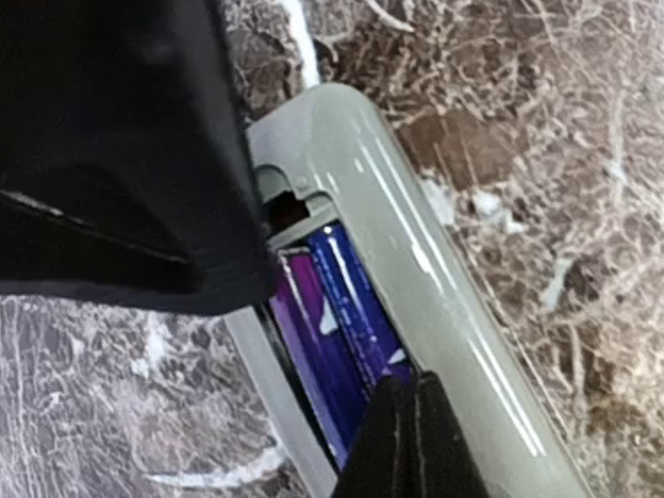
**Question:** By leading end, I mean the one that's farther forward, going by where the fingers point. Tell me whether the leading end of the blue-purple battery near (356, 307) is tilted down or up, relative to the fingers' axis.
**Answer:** up

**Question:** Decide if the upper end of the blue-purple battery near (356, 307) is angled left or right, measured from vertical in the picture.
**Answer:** left

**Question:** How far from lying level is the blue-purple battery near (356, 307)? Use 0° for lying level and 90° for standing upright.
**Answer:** 1°

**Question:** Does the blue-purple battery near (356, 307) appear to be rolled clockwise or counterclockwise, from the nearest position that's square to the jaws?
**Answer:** counterclockwise

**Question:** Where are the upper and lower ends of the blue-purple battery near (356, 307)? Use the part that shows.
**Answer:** (320, 228) and (394, 384)

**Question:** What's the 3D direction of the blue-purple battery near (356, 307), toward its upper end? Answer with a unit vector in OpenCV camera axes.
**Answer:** (-0.40, -0.90, 0.17)

